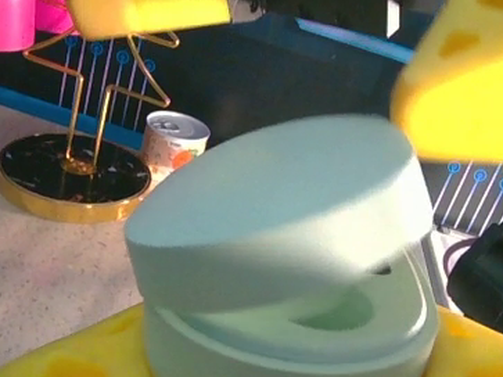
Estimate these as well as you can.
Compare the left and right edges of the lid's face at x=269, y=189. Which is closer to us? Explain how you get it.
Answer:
Normal (right, down, forward): x=-0.25, y=-0.89, z=-0.38
Result: right
